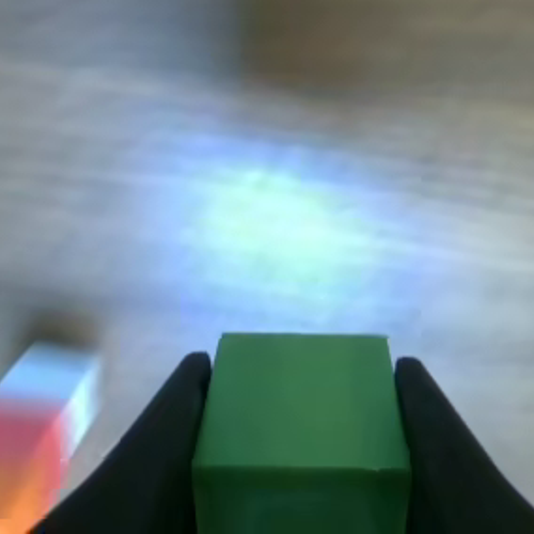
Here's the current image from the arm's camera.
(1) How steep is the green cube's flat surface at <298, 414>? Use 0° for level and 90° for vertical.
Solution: 75 deg
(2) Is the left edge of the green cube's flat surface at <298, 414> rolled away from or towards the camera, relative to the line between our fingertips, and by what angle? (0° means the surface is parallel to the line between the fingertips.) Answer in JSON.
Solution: {"direction": "away", "degrees": 1}
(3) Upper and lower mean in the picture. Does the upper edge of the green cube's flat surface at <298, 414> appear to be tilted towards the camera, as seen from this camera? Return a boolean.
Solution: false
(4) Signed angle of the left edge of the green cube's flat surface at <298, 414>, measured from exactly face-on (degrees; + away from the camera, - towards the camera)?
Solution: 0
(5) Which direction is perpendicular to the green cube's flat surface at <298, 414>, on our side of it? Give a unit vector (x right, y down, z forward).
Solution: (-0.03, -0.78, -0.62)
